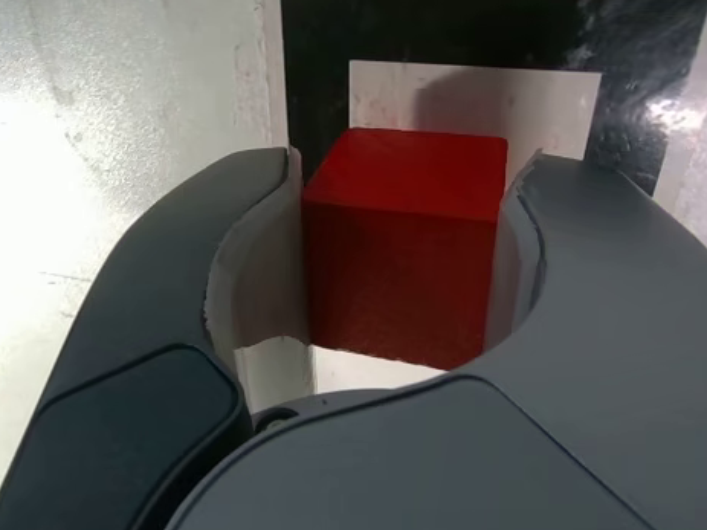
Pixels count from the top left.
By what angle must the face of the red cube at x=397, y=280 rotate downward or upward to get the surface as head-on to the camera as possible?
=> turn it 27 degrees up
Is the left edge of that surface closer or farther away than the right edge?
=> farther away
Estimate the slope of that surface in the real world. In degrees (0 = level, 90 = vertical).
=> 10 degrees
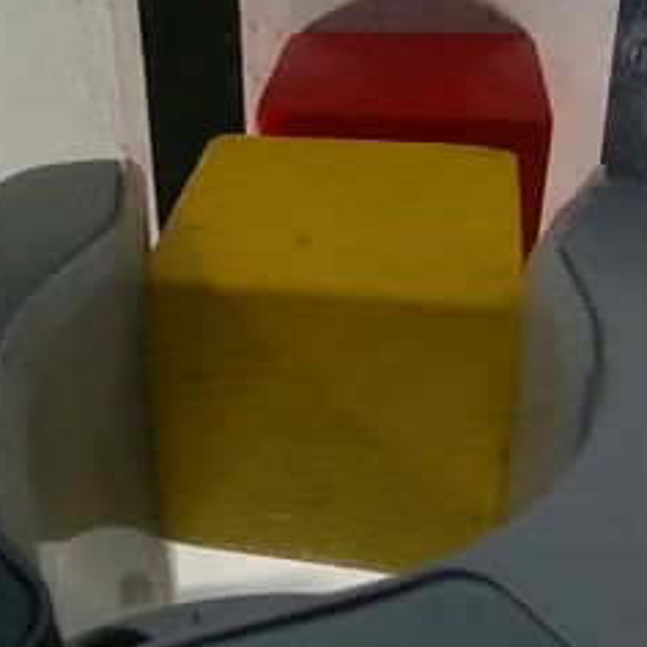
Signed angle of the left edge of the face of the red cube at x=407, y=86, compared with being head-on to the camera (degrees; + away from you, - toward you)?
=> -5
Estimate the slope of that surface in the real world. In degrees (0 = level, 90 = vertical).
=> 90 degrees
